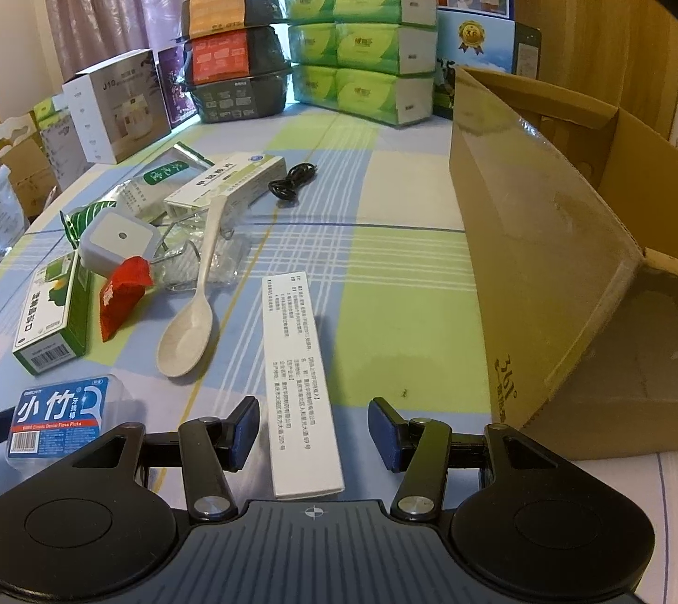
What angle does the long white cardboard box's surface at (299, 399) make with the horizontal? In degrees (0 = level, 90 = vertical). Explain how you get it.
Normal (right, down, forward): x=-0.04, y=-0.71, z=-0.70
Up: x=-0.02, y=-0.69, z=-0.73
Result: 2°
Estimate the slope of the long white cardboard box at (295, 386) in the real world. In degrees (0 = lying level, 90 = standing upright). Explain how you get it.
Ends: upper (284, 273); lower (307, 497)
Axis, lower to upper (right, down, forward): x=-0.17, y=-0.69, z=0.71
Up: x=-0.02, y=-0.69, z=-0.73
Result: 2°
